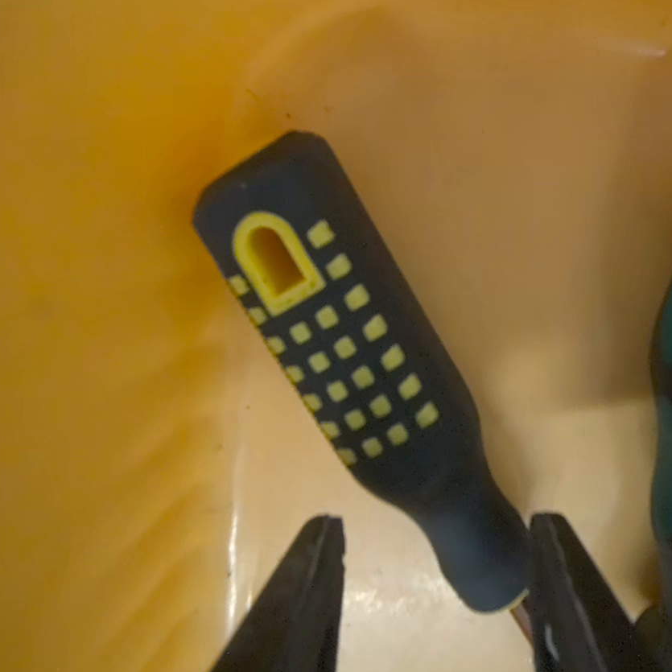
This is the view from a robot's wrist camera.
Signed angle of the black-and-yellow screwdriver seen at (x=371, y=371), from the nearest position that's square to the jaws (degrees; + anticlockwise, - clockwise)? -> 32
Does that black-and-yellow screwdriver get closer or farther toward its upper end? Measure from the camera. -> Closer.
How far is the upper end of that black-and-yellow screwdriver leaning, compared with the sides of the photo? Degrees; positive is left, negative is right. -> 32
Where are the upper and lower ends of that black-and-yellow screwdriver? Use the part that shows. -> (x=242, y=161) and (x=515, y=605)
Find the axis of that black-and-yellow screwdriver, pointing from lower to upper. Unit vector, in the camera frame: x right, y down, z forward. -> x=-0.54, y=-0.81, z=-0.22
